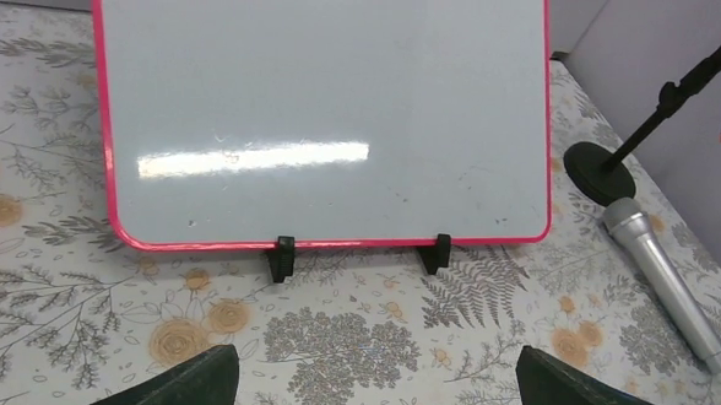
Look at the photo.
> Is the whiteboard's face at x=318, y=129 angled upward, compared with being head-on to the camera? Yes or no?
yes
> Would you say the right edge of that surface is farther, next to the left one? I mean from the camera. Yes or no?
yes
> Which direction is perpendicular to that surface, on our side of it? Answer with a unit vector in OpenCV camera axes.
[0.44, -0.14, -0.89]
